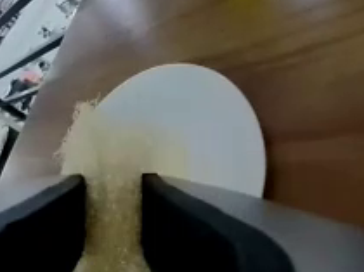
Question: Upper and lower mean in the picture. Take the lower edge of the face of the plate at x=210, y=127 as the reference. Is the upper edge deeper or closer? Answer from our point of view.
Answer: deeper

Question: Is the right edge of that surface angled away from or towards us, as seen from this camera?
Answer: towards

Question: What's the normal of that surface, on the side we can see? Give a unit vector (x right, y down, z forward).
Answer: [-0.54, -0.29, -0.79]

